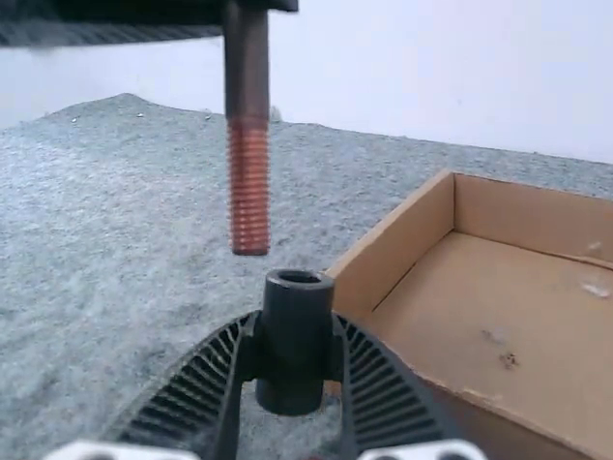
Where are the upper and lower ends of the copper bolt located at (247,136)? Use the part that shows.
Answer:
(243,0) and (251,255)
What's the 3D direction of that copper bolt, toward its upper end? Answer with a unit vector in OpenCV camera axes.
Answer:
(-0.02, -1.00, -0.08)
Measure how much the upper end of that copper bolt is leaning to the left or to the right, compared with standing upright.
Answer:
right by 7 degrees
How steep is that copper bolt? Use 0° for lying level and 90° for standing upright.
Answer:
65 degrees
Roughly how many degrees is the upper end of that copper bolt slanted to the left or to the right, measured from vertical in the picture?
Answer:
left by 2 degrees
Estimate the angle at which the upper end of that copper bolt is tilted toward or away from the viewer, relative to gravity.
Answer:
away by 24 degrees
